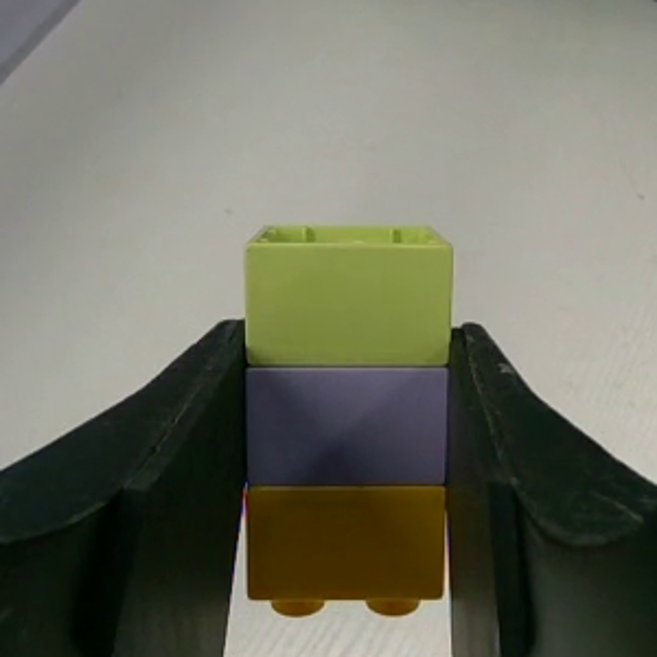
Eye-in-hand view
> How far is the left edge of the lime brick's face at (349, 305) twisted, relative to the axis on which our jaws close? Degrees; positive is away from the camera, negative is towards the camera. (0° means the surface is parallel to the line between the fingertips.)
-1
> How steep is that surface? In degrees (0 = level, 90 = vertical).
43 deg
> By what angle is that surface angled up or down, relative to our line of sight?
Down by 12 deg
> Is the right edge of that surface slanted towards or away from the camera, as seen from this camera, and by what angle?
Towards by 1 deg
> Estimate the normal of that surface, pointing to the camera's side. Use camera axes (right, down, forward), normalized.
[-0.03, 0.24, -0.97]
